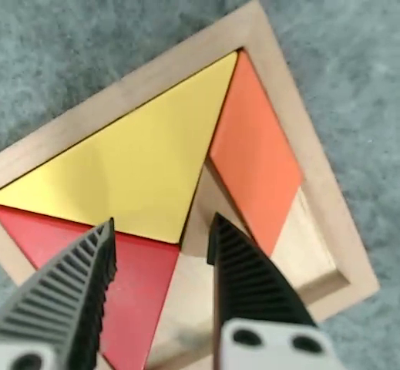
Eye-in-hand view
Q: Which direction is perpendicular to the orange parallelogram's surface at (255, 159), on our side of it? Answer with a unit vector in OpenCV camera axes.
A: [0.32, 0.32, -0.89]
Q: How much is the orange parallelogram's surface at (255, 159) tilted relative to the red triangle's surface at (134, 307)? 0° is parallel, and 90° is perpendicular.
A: 9 degrees
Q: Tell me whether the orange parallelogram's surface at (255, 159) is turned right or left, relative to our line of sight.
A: right
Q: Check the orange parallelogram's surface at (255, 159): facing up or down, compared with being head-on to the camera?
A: down
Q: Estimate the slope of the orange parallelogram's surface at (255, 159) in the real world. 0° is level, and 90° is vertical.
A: 10 degrees
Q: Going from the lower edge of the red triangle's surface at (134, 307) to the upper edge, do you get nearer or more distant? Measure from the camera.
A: nearer
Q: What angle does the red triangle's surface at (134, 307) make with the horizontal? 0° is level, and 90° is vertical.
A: 2 degrees
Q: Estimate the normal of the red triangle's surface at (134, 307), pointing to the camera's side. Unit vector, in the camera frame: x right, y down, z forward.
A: [0.18, 0.36, -0.92]
